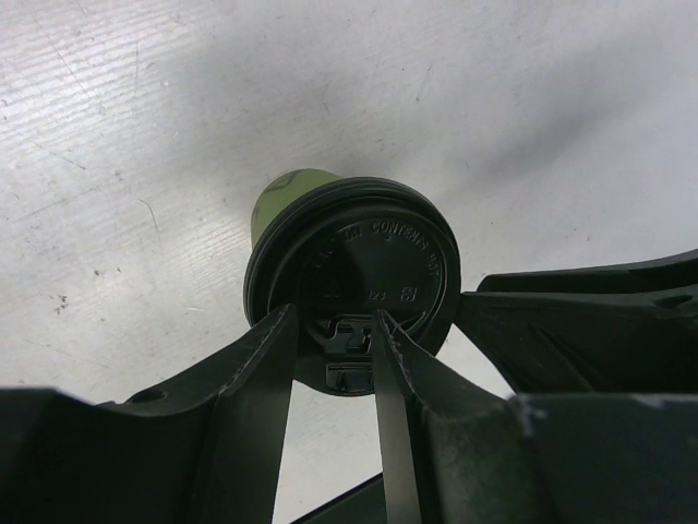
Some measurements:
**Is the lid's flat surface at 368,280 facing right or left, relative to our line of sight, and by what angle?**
21° right

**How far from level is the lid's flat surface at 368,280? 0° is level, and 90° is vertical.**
4°

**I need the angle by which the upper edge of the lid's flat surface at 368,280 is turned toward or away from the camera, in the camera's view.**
22° toward the camera

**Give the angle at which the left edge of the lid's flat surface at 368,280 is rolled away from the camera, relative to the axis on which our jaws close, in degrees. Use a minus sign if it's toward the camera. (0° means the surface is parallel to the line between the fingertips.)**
-18

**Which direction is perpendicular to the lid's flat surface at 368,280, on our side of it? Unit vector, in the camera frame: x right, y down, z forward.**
[0.30, 0.32, -0.90]

